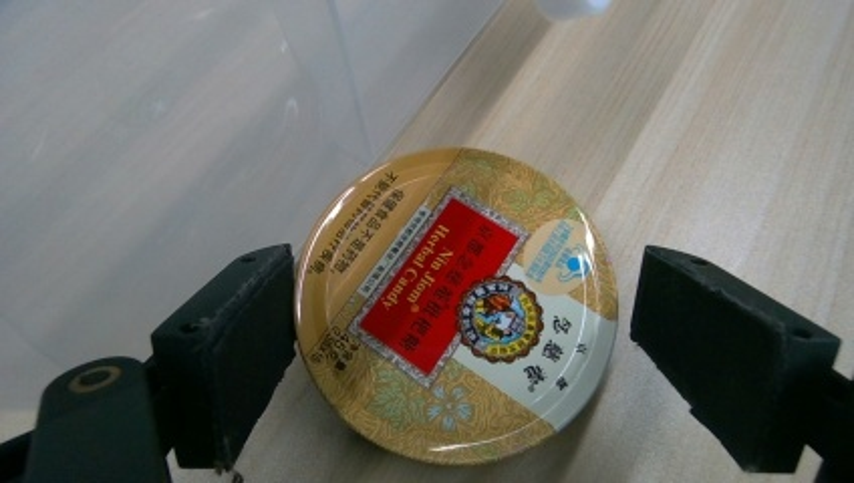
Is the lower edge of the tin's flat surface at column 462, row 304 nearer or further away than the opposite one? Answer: Nearer.
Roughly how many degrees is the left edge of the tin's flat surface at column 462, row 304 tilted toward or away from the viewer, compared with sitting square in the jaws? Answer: Away from the viewer by 1°.
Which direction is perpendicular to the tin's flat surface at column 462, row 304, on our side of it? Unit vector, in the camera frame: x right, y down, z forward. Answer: [-0.02, -0.34, -0.94]
